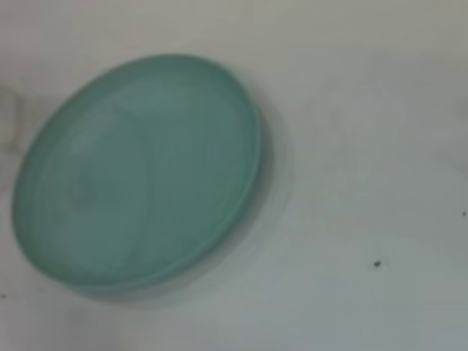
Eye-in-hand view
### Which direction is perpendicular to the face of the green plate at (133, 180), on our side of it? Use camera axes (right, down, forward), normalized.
x=-0.40, y=-0.51, z=-0.76

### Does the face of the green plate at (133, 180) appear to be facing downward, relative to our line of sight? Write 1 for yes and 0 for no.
0

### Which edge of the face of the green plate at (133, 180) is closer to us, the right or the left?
right

